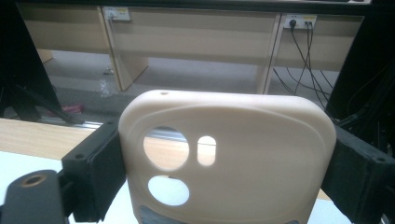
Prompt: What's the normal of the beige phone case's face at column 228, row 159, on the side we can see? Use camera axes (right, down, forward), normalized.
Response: [-0.11, 0.31, -0.94]

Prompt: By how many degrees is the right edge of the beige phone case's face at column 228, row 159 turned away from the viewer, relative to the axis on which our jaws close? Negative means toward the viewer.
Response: -7

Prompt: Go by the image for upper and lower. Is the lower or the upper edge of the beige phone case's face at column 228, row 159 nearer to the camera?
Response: upper

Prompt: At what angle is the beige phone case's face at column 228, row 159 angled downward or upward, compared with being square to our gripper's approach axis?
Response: 1° down

